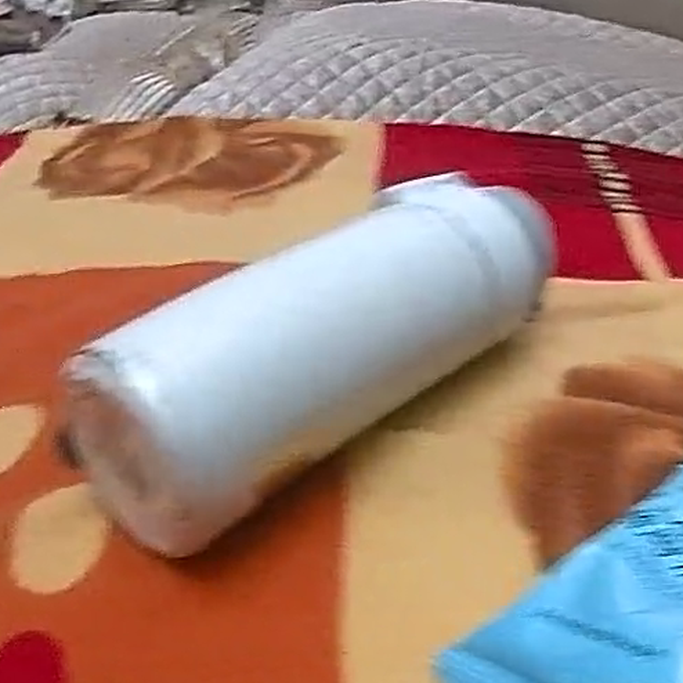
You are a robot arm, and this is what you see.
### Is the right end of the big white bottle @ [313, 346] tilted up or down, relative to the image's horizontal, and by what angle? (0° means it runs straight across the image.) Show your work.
Ends: right [547, 218]; left [94, 496]
Result: 31° up.

